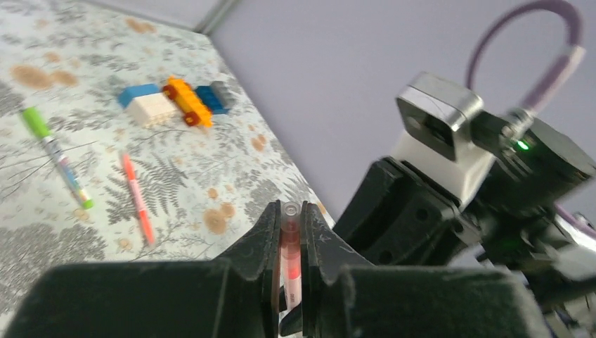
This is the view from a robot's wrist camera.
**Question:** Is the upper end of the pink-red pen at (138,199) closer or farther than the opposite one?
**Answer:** Farther.

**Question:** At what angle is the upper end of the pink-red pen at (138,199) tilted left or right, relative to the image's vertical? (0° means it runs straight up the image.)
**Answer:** 17° left.

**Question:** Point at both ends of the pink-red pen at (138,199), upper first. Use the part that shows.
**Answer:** (124,153) and (151,244)

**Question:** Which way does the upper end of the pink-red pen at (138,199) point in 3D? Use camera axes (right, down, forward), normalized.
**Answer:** (-0.43, -0.85, 0.31)

